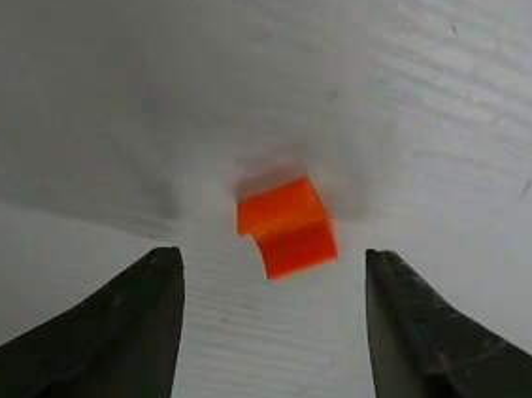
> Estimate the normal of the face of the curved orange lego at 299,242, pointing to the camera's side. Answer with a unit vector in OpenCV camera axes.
[-0.08, 0.28, -0.96]
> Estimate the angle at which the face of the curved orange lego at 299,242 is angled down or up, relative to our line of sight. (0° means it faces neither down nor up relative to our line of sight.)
20° down
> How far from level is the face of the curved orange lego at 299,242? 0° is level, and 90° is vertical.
24°
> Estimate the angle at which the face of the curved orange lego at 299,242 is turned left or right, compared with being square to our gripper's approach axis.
3° left
